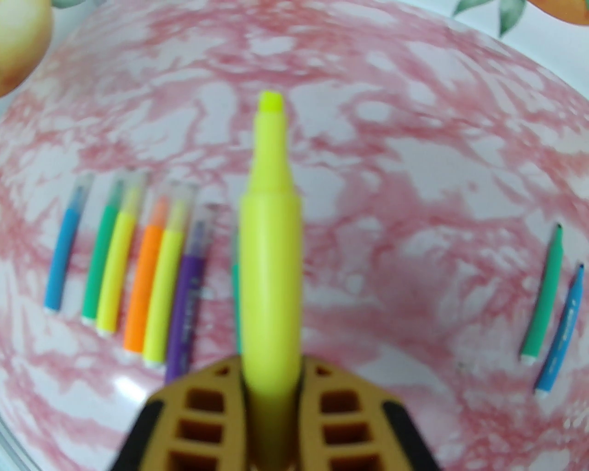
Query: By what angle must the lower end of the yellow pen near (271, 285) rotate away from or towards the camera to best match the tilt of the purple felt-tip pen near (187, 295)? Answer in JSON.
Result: {"turn": "towards", "degrees": 19}
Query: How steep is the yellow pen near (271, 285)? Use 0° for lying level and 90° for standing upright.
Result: 17 degrees.
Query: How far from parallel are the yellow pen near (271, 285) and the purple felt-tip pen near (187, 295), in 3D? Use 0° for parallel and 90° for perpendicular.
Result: 20 degrees.
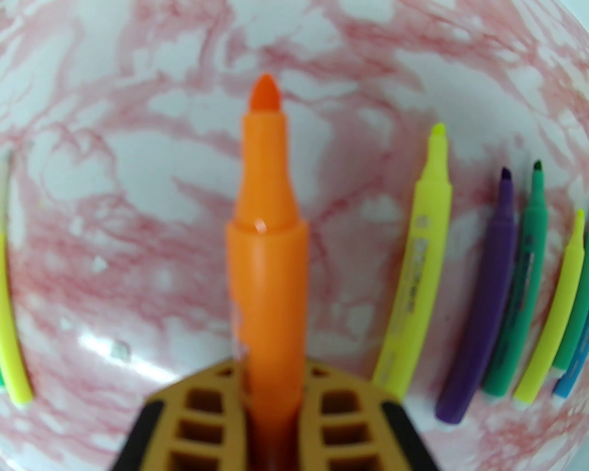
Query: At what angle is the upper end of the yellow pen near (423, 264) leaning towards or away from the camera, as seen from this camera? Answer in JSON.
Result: {"direction": "away", "degrees": 2}
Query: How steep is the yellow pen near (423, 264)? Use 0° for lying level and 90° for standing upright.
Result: 1 degree.
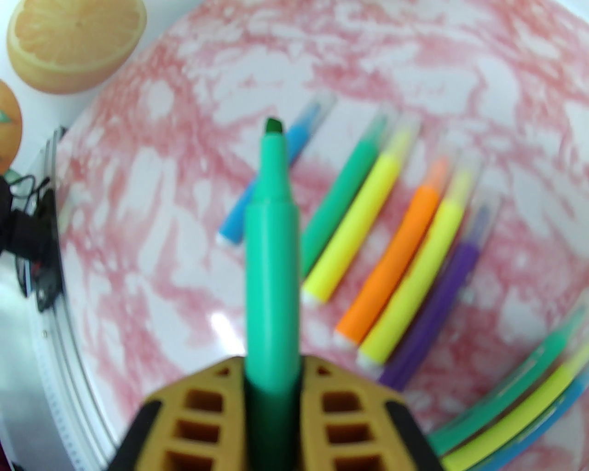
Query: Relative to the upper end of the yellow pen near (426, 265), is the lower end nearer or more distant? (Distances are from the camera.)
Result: Nearer.
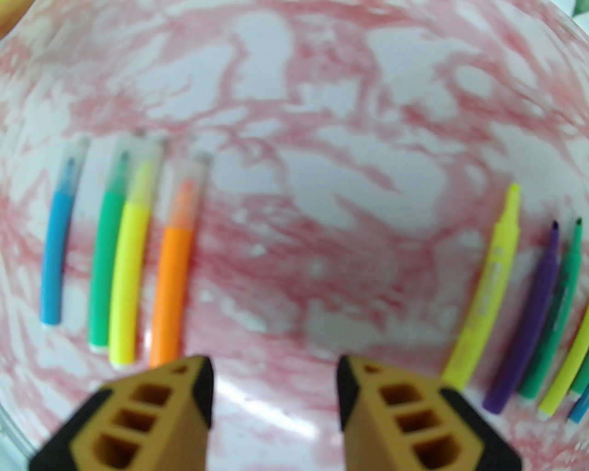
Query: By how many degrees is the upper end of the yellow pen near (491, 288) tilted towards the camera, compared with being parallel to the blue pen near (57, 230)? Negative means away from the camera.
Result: -6
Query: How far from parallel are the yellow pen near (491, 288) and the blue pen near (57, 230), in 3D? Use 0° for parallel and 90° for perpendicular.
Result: 15 degrees.
